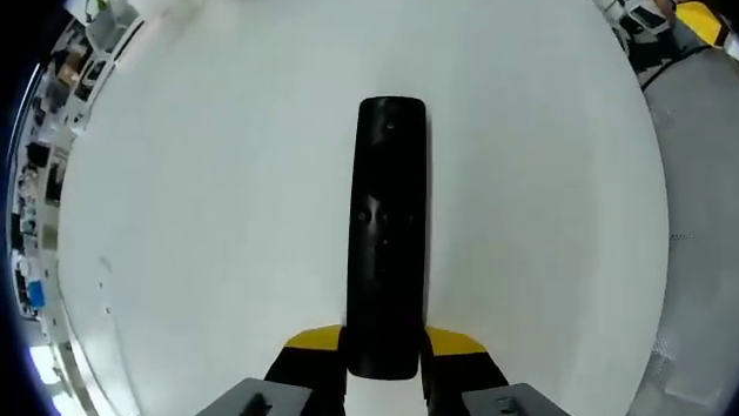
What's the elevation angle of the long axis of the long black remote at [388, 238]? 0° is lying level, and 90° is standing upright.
1 deg

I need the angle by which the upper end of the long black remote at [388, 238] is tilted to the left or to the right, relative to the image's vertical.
To the right by 1 deg

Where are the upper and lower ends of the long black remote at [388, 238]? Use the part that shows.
[391, 96] and [384, 379]

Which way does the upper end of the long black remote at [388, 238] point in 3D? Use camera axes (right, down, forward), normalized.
x=0.03, y=-0.99, z=0.12

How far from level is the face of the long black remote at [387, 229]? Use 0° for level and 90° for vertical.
2 deg

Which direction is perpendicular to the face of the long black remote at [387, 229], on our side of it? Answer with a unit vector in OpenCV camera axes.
x=-0.11, y=-0.11, z=-0.99

